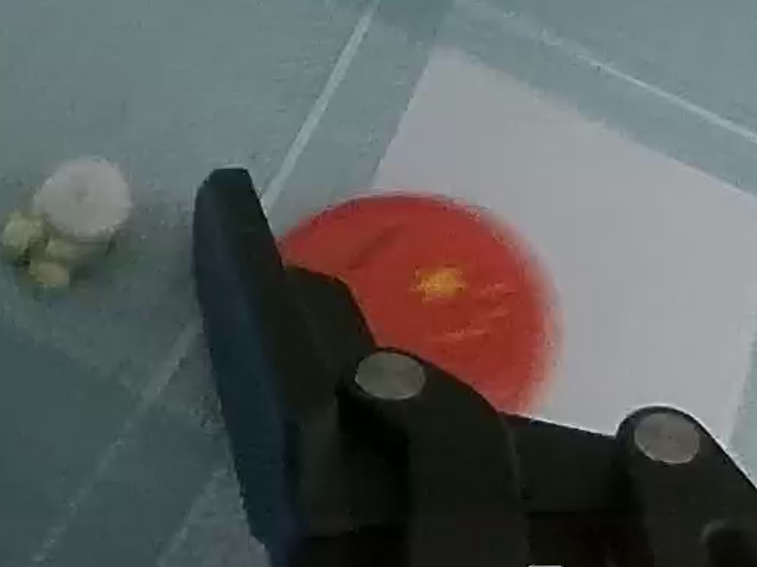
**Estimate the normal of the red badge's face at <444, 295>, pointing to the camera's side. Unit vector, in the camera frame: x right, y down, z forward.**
x=0.19, y=-0.38, z=-0.91

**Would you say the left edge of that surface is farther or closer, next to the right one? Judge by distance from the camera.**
Closer.

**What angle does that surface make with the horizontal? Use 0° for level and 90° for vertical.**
5 deg.

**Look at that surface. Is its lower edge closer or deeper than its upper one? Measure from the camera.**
Closer.

